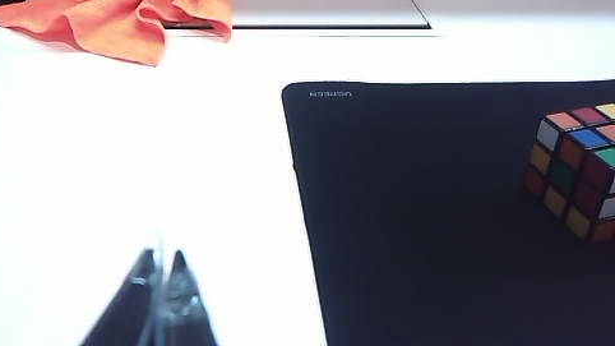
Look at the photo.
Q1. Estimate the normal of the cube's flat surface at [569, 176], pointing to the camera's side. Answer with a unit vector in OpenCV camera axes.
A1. [-0.92, 0.17, -0.35]

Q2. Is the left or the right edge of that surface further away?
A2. Left

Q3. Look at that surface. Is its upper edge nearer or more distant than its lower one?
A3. Nearer

